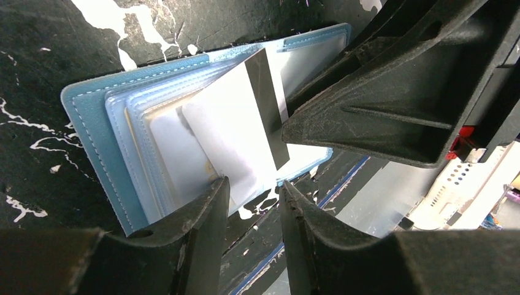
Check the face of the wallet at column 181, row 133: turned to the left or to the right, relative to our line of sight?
To the right

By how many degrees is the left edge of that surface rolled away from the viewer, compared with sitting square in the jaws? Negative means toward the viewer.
-34

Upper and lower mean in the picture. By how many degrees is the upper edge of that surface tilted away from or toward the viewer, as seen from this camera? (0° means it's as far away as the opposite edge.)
Toward the viewer by 24 degrees

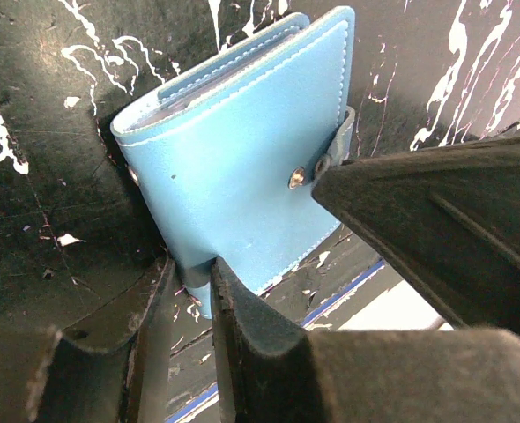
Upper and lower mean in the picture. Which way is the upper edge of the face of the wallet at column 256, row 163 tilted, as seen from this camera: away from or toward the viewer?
Toward the viewer

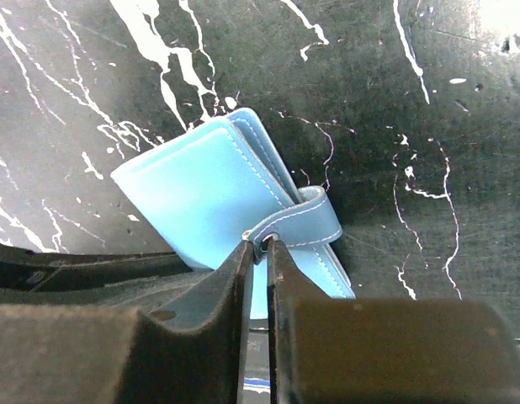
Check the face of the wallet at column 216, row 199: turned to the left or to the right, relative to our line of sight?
To the left

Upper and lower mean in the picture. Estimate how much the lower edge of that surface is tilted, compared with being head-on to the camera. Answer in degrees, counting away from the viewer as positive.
43

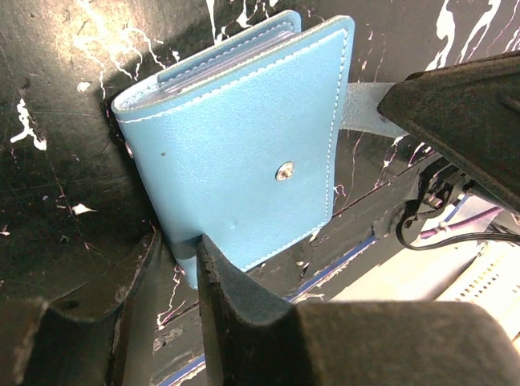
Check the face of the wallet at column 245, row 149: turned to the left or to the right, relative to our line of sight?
To the right

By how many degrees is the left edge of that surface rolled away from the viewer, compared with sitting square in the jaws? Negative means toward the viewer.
-26

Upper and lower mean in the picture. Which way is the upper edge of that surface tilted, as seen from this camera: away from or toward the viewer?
Toward the viewer

